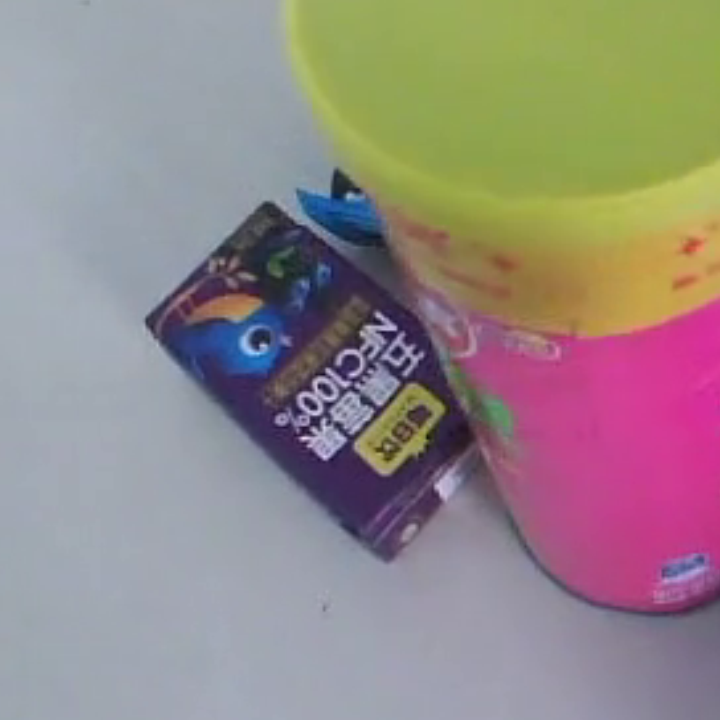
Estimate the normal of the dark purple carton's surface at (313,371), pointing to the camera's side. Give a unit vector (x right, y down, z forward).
[-0.21, -0.41, -0.89]
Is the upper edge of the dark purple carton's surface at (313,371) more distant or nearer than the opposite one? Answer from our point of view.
more distant
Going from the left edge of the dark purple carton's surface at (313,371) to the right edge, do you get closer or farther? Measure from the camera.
closer
